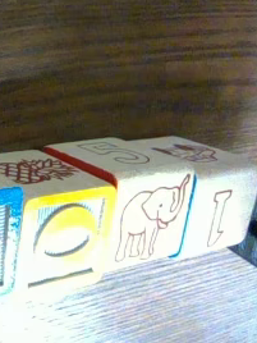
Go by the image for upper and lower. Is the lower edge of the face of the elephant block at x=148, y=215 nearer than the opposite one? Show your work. Normal (right, down, forward): [0.75, 0.31, -0.58]
Result: No.
